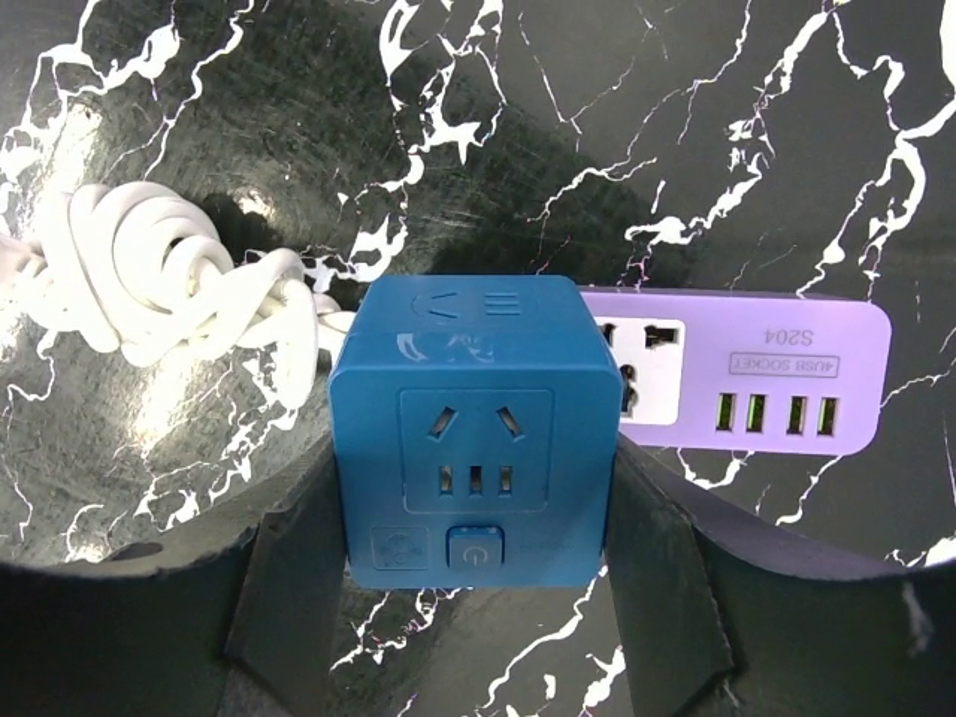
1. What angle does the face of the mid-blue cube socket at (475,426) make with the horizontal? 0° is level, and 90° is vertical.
11 deg
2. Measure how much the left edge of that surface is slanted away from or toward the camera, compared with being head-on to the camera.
0 deg
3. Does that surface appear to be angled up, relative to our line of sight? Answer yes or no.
no
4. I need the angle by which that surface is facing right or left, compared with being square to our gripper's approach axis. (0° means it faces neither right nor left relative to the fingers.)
0 deg
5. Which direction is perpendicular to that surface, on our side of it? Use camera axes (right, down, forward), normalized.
(0.00, 0.34, -0.94)
